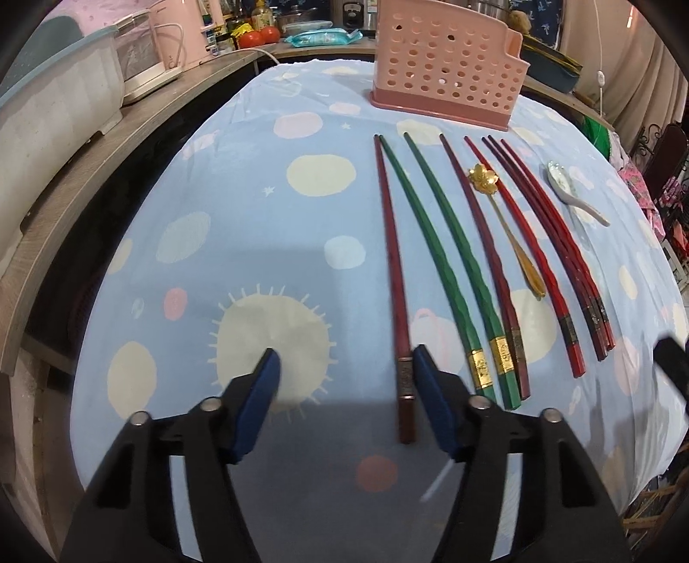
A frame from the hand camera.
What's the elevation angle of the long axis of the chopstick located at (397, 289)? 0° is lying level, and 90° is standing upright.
0°.
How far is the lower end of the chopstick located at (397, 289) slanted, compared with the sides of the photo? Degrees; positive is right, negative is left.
6
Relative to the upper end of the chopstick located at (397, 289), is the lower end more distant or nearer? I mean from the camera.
Nearer.
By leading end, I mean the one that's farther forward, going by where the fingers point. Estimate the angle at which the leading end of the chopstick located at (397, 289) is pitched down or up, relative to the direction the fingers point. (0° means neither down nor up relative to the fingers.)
Up by 45°.
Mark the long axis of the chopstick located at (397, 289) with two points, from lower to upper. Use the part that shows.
(406, 443) and (375, 135)
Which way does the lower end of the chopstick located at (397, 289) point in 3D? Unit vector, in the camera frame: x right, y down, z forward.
x=0.00, y=0.87, z=-0.50
